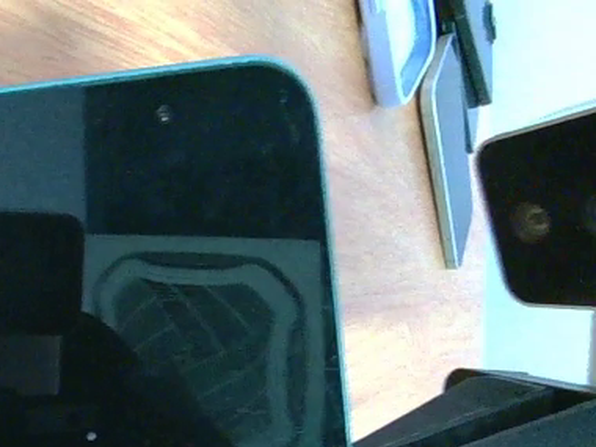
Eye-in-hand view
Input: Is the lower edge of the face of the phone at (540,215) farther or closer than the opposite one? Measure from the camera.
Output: Farther
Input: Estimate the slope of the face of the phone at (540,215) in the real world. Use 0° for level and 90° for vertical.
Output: 74 degrees
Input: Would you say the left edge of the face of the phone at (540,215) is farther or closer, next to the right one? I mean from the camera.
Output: Farther
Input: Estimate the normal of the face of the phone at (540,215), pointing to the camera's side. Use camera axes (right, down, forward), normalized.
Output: x=-0.58, y=0.29, z=-0.76
